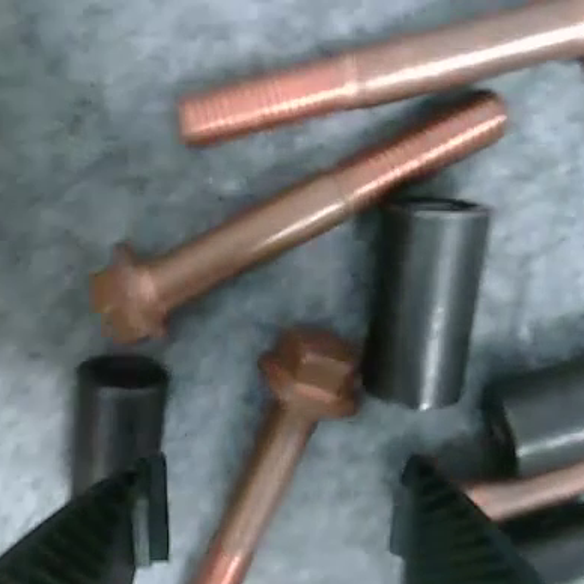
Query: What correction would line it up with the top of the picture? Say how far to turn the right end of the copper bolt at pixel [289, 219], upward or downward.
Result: turn it 28° down
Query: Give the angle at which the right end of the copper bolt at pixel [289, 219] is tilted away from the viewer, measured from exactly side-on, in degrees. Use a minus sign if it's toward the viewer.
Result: 4
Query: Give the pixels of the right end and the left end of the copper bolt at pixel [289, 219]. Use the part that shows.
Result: [504, 107] and [101, 317]
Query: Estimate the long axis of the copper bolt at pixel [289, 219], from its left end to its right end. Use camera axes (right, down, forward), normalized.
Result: [0.89, -0.45, 0.03]
